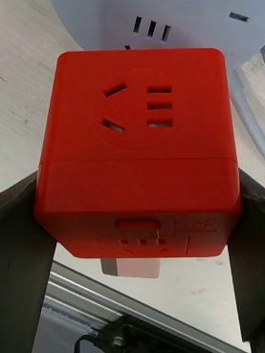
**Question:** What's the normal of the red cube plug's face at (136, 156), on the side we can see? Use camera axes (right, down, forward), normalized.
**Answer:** (-0.09, -0.38, -0.92)

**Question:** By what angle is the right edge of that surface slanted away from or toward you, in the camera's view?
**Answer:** 5 deg toward me

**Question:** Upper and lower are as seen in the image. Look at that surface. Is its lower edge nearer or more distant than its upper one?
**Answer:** Nearer

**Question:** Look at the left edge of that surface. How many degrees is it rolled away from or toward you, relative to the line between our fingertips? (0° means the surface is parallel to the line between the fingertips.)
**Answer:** 1 deg away from me

